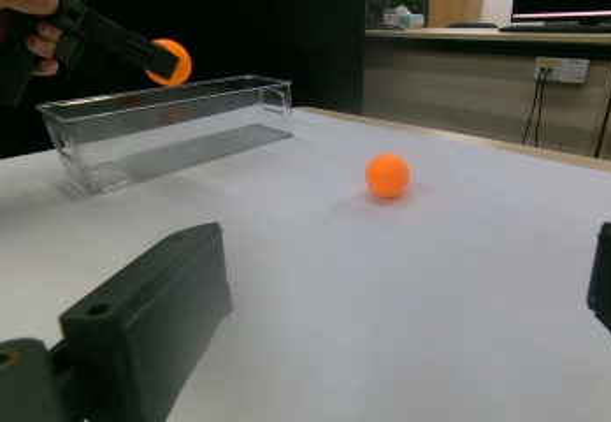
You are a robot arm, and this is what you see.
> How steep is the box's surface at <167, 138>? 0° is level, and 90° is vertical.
85 deg
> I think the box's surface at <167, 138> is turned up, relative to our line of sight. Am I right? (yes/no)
no
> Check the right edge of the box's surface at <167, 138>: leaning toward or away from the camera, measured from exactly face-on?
away from the camera
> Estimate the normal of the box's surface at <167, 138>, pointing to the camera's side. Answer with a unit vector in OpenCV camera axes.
x=0.67, y=0.37, z=-0.65
